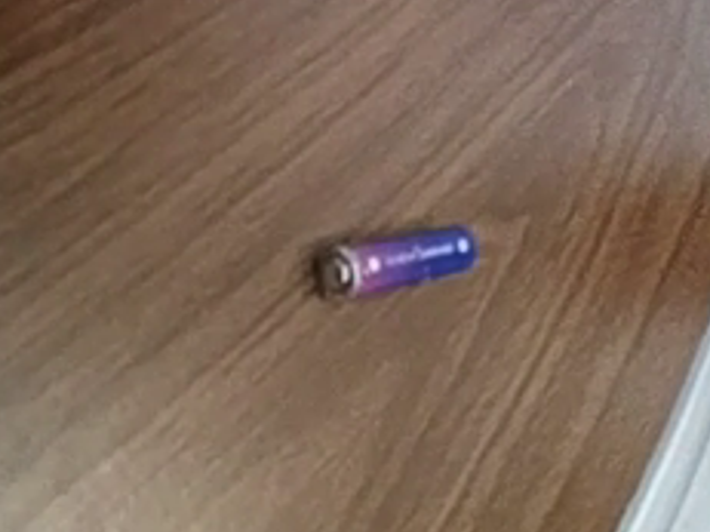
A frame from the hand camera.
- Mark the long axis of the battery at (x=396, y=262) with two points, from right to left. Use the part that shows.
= (x=476, y=246) and (x=317, y=277)
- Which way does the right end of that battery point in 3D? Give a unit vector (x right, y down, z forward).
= x=0.66, y=-0.12, z=0.74
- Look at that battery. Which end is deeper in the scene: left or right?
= The right end.
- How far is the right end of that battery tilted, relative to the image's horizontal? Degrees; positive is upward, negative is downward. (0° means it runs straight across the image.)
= 11
